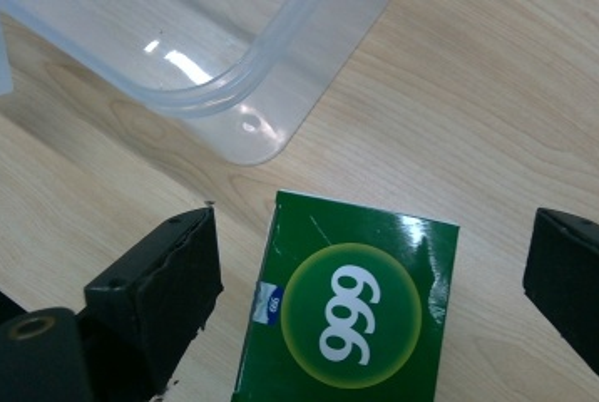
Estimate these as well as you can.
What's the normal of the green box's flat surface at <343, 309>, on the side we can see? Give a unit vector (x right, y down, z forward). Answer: [-0.12, -0.17, -0.98]
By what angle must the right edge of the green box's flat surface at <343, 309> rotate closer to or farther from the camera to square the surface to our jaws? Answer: turn it 1° farther from the camera
